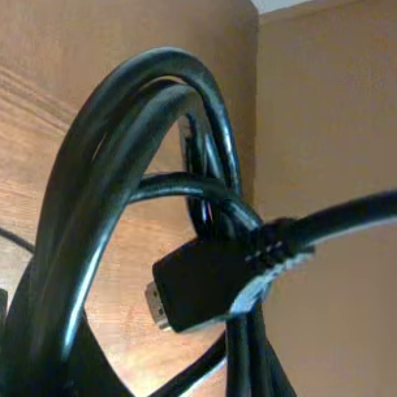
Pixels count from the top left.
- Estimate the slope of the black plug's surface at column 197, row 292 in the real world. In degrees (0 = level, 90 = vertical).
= 87°
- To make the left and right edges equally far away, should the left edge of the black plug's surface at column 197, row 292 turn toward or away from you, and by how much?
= Turn it 20° toward me
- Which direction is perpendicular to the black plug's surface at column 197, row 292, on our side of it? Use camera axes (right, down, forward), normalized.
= (-0.34, -0.18, -0.92)
